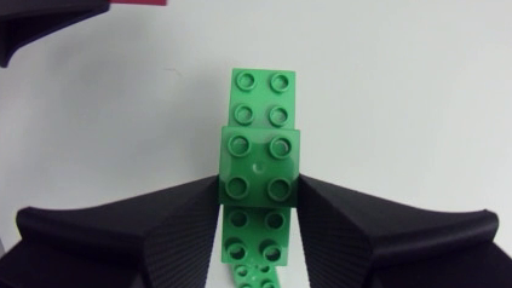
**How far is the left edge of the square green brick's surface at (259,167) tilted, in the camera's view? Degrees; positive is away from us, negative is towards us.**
2

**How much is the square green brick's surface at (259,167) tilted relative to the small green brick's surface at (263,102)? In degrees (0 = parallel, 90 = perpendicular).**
9 degrees.

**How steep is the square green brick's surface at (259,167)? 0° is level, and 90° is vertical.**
15 degrees.

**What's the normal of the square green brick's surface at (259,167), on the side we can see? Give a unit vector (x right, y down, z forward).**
(-0.04, -0.01, -1.00)

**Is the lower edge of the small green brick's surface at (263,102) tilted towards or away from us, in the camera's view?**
Towards us.

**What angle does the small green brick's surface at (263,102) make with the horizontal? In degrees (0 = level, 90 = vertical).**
7 degrees.

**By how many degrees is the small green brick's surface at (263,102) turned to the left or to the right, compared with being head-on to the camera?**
0 degrees.

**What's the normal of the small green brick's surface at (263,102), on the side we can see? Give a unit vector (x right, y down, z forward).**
(-0.02, -0.16, -0.99)

